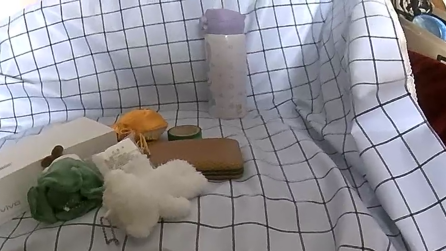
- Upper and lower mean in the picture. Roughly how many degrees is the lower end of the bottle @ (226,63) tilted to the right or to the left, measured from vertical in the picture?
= to the right by 5°
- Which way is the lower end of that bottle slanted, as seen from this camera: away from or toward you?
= away from me
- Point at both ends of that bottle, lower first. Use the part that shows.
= (231,119) and (221,8)
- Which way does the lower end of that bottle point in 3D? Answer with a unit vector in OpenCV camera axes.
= x=0.05, y=0.93, z=0.36
